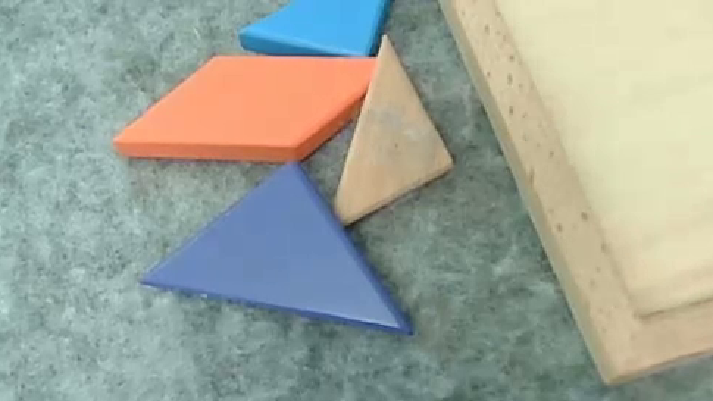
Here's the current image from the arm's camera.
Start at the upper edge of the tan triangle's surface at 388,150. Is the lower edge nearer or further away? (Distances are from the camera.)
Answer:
nearer
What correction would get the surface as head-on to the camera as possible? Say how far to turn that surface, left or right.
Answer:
turn it 5° left
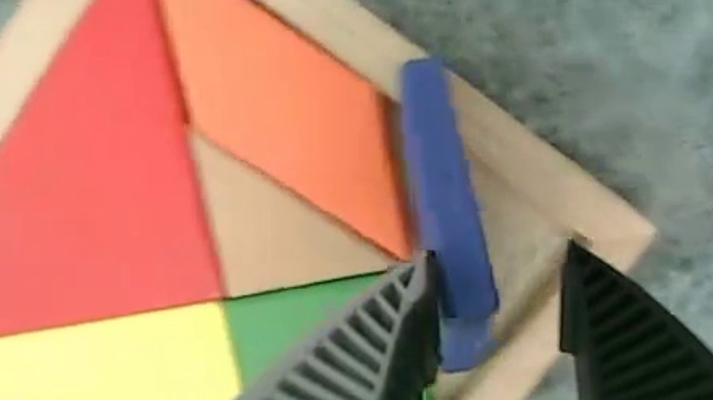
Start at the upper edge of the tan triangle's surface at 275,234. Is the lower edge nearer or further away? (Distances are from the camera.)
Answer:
further away
